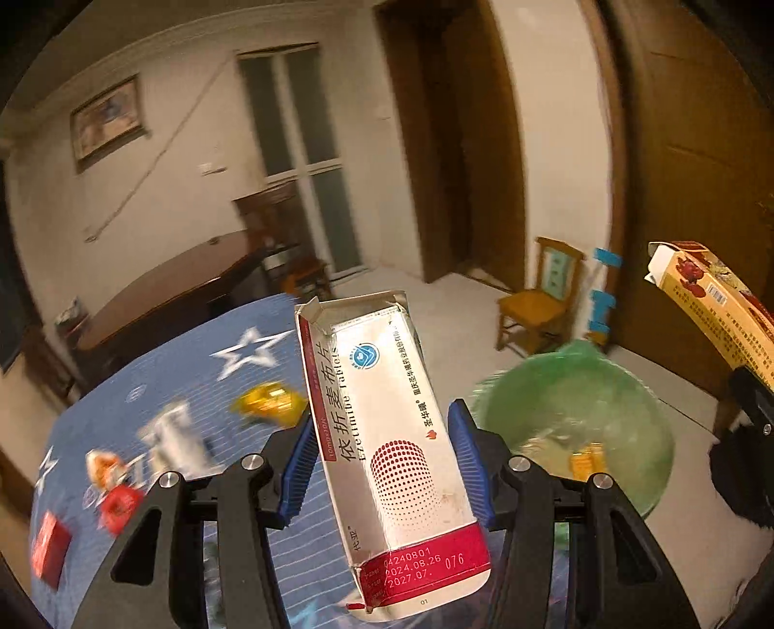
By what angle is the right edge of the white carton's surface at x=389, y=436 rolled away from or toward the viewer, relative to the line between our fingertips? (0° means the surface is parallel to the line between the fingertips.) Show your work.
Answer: Normal (right, down, forward): x=-0.07, y=-0.61, z=-0.79
Line between the fingertips: x=1.00, y=0.01, z=0.01
Result: Toward by 5°.
